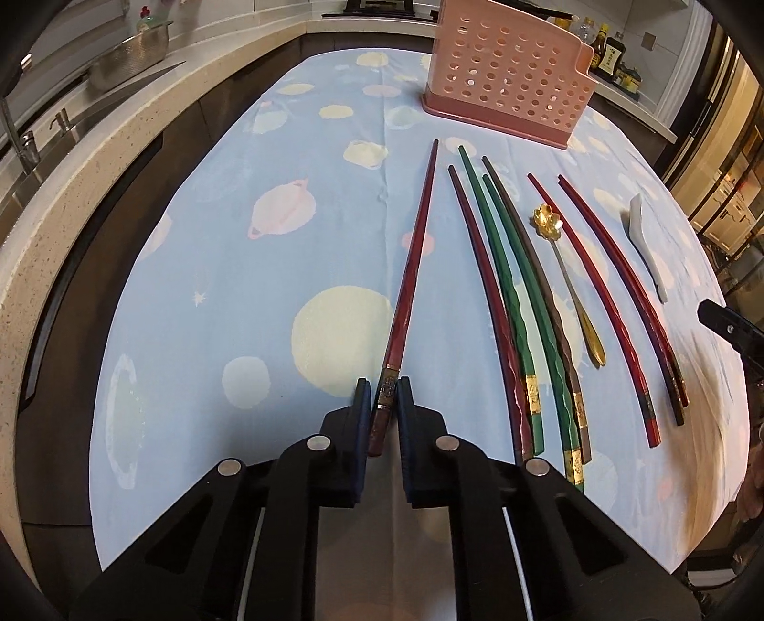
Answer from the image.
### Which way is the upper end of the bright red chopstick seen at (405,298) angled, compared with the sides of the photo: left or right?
right

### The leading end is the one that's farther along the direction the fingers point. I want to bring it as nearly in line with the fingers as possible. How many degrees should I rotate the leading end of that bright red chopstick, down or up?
turn it down by 46 deg

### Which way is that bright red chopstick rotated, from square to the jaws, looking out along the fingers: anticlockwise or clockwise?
clockwise

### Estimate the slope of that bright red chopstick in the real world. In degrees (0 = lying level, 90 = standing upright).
0 deg

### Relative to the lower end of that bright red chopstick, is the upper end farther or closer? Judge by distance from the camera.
farther

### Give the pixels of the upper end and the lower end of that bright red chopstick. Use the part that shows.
(436,139) and (370,456)

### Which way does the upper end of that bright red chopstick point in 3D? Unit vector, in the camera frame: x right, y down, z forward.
x=0.21, y=-0.86, z=0.46

